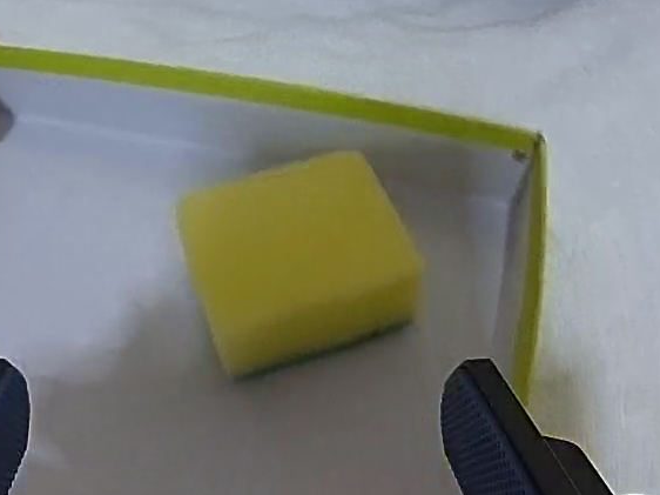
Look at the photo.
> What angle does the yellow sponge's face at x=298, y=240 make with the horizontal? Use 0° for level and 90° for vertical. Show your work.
Normal (right, down, forward): [0.01, -0.53, -0.85]
Up: [0.01, -0.58, -0.81]
Result: 4 degrees.
